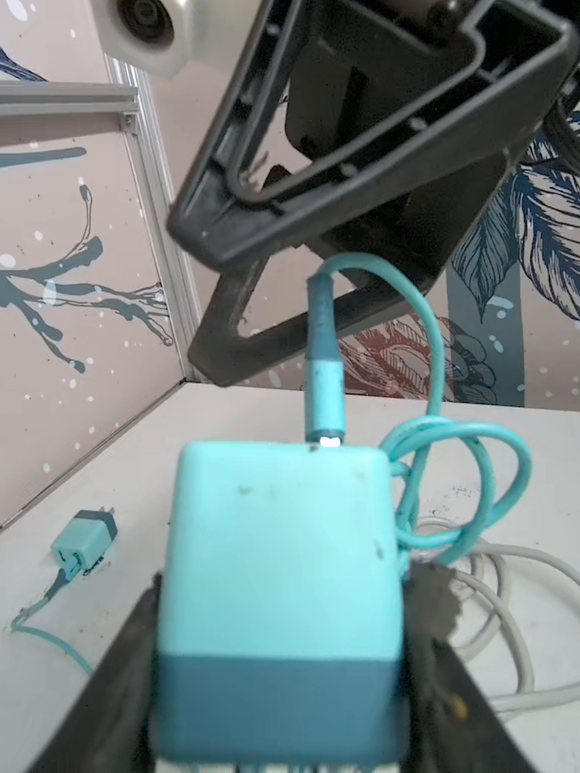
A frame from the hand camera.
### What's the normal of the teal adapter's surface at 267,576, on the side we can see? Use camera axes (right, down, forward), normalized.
(0.03, -0.39, -0.92)

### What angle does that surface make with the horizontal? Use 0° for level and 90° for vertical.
43°.

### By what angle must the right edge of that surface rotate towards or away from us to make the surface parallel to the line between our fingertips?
Turn it away from us by 1°.

